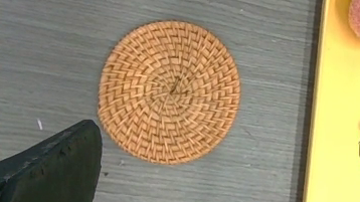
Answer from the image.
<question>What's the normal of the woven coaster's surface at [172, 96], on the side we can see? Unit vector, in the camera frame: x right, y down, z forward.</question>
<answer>[0.15, 0.05, -0.99]</answer>
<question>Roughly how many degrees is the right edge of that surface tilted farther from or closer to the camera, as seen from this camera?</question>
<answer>7° farther from the camera.</answer>
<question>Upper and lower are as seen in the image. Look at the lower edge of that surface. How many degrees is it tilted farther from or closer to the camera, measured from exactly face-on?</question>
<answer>2° farther from the camera.</answer>
